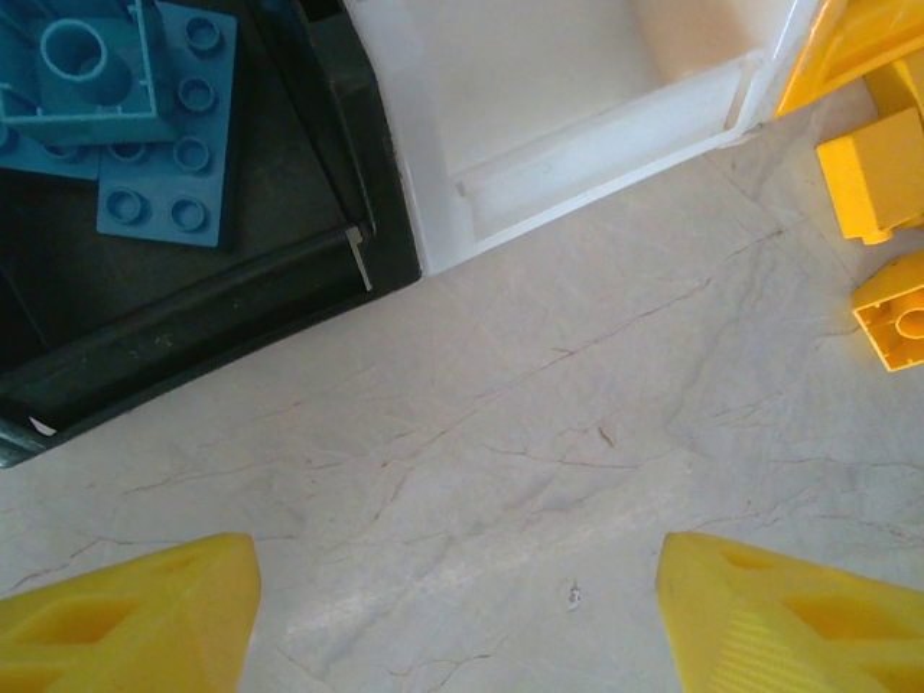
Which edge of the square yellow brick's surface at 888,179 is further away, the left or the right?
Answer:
right
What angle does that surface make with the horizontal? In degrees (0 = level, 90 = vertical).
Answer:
1 deg
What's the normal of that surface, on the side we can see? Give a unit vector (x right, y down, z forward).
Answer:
x=0.19, y=0.08, z=-0.98
